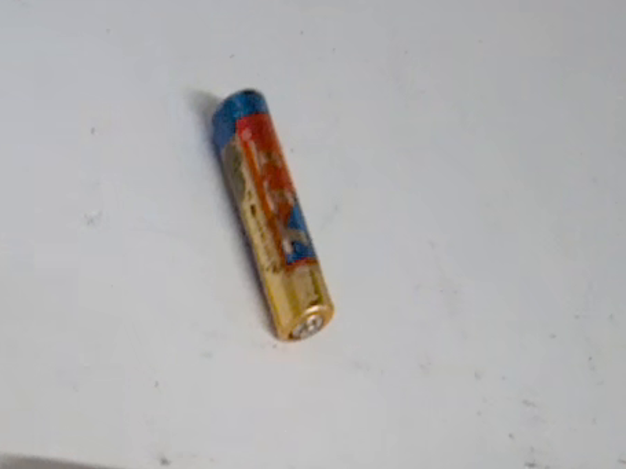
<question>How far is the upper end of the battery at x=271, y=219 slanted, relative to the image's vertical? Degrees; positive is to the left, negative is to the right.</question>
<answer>18</answer>
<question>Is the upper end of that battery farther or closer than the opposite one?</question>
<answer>farther</answer>
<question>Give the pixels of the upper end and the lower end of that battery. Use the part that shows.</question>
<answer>x=230, y=95 and x=309, y=335</answer>
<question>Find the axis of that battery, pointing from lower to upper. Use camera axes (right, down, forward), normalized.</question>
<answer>x=-0.36, y=-0.82, z=0.43</answer>
